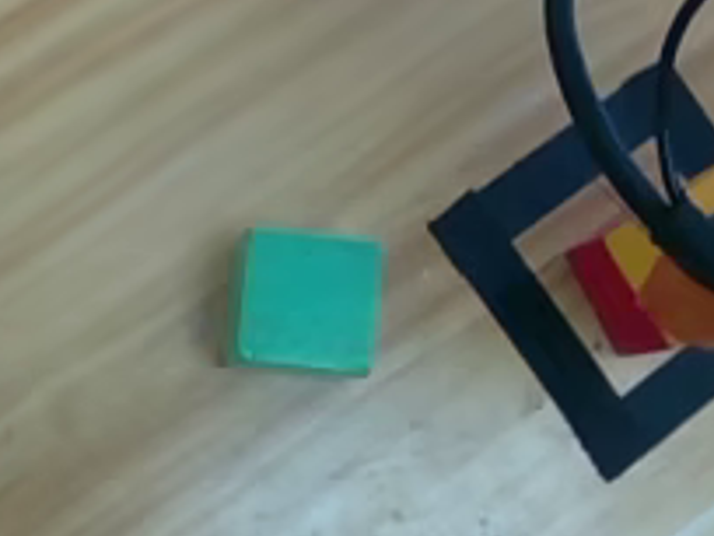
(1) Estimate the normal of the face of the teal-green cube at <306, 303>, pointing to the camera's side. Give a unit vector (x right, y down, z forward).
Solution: (0.20, -0.13, -0.97)
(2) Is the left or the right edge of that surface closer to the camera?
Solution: left
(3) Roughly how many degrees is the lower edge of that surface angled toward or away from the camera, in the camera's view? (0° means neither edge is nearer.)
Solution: toward by 6 deg
